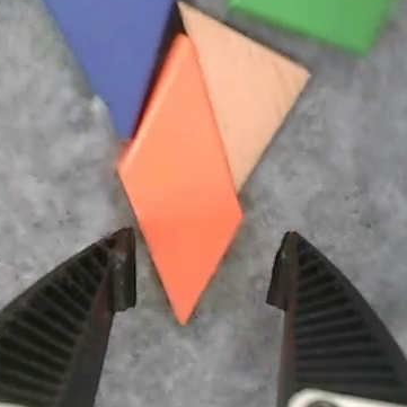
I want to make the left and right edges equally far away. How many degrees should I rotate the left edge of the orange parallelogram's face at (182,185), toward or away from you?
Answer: turn it away from me by 13 degrees
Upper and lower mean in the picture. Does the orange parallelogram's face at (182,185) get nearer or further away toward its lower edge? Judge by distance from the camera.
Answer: further away
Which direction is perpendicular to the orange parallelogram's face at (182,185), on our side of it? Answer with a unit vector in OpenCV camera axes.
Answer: x=0.24, y=0.41, z=-0.88
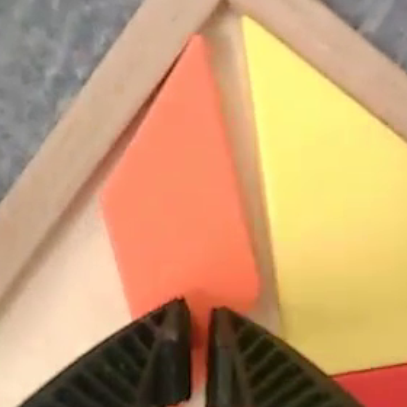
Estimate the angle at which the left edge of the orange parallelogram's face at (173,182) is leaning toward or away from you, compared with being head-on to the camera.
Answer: away from me by 7 degrees
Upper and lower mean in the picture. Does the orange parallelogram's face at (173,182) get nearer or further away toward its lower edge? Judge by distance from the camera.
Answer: further away
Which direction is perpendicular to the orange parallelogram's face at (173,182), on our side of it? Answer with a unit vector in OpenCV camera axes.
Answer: x=-0.08, y=0.22, z=-0.97
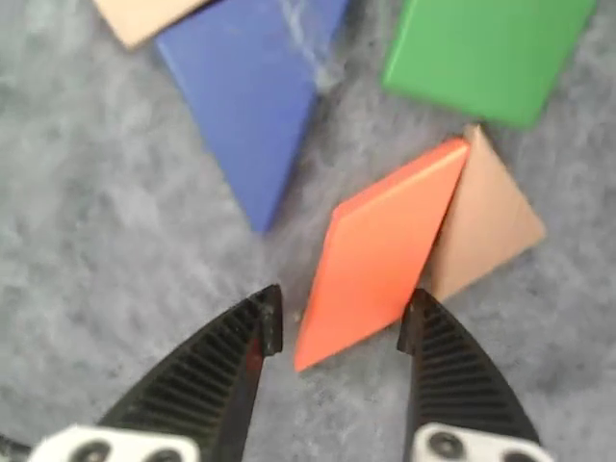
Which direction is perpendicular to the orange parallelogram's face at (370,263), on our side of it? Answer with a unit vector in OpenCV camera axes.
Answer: x=0.07, y=0.43, z=-0.90
